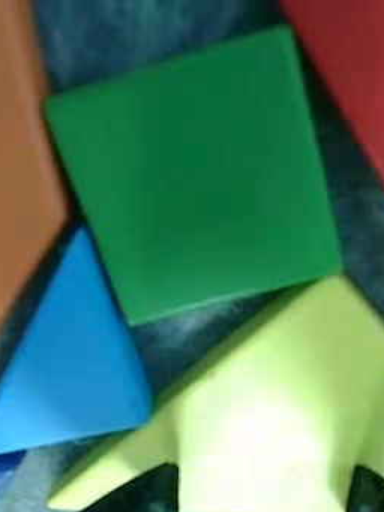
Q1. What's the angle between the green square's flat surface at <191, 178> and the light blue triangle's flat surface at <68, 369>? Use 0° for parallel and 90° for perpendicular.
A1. 4 degrees

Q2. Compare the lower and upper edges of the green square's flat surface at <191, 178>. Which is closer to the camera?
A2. upper

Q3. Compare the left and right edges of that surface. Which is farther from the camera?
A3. left

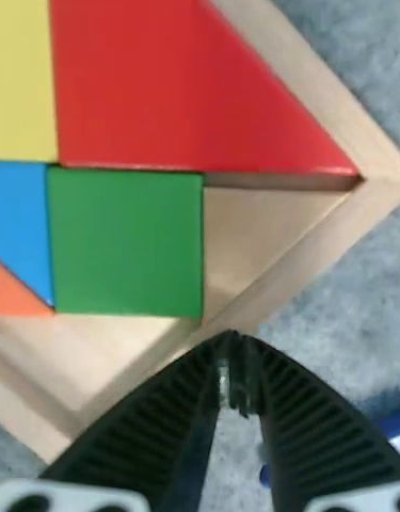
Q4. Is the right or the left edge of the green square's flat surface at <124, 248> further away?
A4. left

